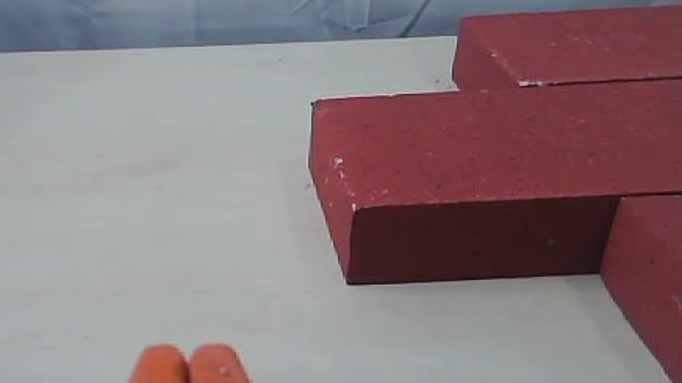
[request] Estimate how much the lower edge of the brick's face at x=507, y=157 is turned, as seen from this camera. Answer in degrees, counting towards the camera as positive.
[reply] 61
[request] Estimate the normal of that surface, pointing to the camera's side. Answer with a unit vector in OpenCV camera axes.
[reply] (0.06, -0.84, -0.54)
